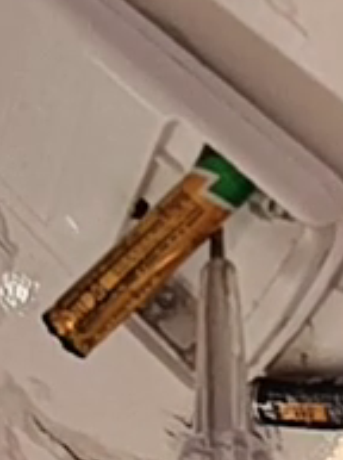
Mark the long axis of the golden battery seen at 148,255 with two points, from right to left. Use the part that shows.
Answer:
236,169 and 60,341
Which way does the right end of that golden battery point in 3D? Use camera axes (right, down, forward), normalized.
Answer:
(0.72, -0.70, 0.05)
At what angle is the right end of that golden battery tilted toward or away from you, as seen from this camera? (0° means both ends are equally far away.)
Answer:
away from me by 1 degree
